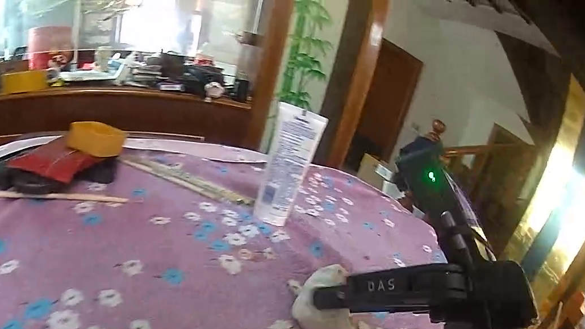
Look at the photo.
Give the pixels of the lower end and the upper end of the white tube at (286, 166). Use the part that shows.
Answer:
(268, 224) and (303, 108)
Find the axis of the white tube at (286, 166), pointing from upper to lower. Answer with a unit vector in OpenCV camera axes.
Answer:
x=-0.33, y=0.94, z=0.13
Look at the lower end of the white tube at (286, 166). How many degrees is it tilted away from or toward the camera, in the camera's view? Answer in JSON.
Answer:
{"direction": "away", "degrees": 8}
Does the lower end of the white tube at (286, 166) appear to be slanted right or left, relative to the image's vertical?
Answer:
Left
